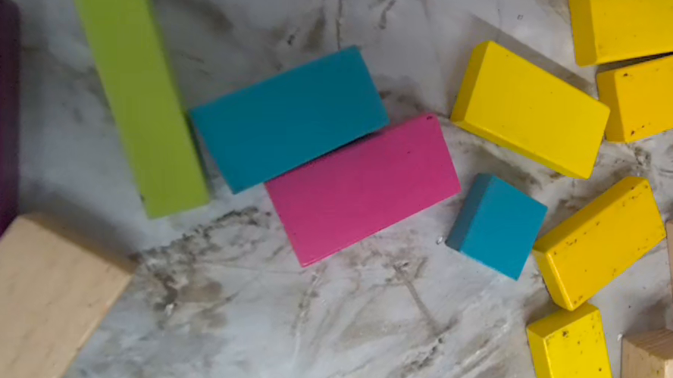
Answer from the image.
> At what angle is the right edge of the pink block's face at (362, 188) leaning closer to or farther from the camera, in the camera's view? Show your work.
Normal (right, down, forward): [0.16, 0.08, -0.98]
Result: 12 degrees farther from the camera.
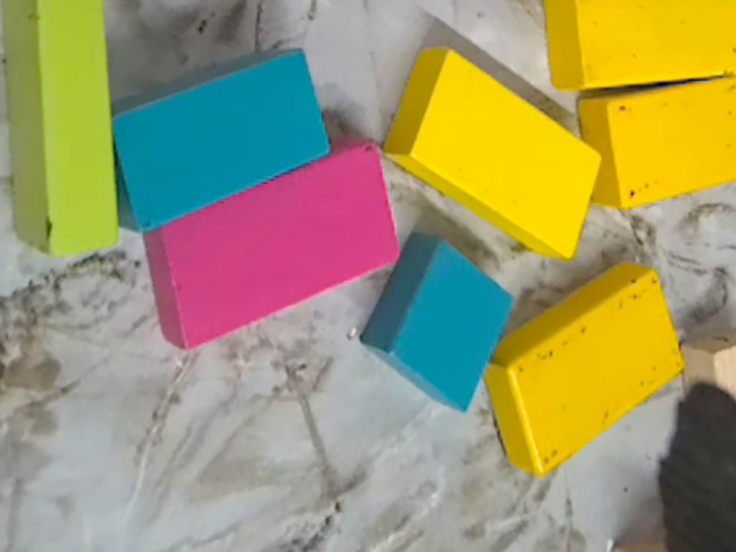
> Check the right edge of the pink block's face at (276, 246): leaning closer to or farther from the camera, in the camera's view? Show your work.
Normal (right, down, forward): [0.52, 0.14, -0.84]
Result: Farther from the camera.
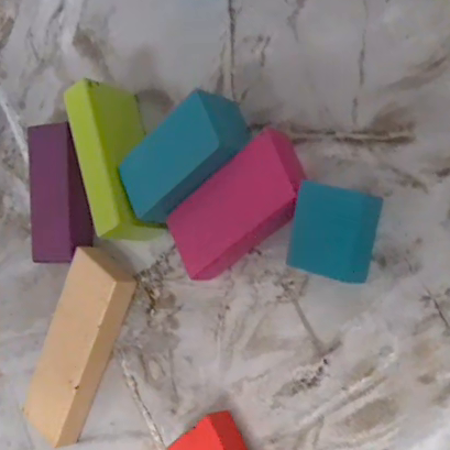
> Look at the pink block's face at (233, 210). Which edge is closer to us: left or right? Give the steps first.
Normal (right, down, forward): [-0.62, -0.04, -0.78]
Result: The right edge.
